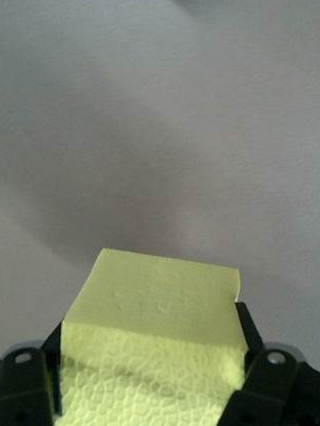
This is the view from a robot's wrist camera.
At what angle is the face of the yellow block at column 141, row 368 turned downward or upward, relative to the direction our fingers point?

7° down.

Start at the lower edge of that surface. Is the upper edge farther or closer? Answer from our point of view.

Closer.

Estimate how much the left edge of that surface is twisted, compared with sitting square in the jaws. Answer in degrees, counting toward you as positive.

0

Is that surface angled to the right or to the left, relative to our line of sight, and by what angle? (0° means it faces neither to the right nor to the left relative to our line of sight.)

7° left.

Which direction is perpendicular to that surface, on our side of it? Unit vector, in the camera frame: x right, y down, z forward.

x=-0.07, y=0.28, z=-0.96

